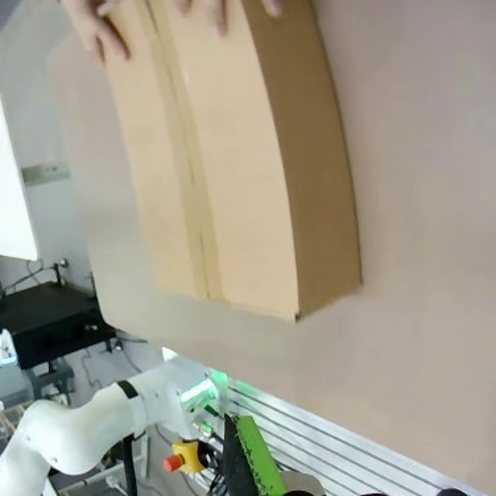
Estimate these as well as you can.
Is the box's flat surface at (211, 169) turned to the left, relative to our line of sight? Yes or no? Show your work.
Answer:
Normal (right, down, forward): (-0.70, 0.24, -0.67)
Result: yes
